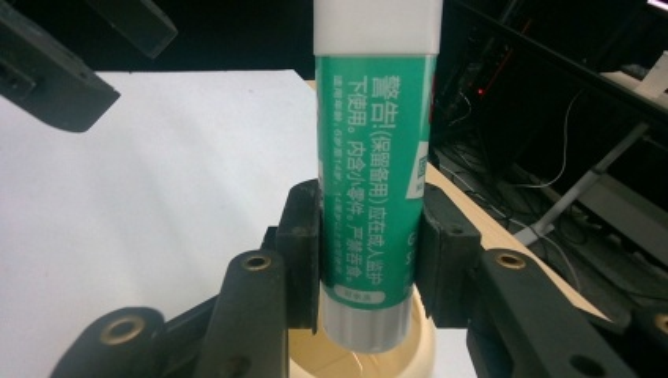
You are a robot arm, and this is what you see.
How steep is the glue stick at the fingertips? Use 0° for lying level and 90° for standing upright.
64 degrees

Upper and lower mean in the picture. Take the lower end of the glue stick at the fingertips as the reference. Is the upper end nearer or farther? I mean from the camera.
nearer

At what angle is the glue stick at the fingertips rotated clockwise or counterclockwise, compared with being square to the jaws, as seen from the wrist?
1 degree clockwise

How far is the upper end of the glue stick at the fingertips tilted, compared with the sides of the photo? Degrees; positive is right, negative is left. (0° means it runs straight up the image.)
3

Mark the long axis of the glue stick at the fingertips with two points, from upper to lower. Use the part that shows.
(x=381, y=0) and (x=360, y=352)

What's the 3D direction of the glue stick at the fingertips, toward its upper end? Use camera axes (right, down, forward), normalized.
(0.02, -0.94, -0.33)

